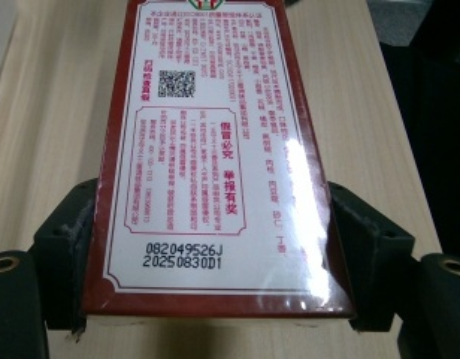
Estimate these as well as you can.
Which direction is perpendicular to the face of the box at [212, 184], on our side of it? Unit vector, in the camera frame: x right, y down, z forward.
x=0.15, y=-0.44, z=-0.89
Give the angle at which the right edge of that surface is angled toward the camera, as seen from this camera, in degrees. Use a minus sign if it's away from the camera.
-6
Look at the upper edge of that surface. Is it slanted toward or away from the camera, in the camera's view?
away
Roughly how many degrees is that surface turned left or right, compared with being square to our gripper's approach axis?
0 degrees
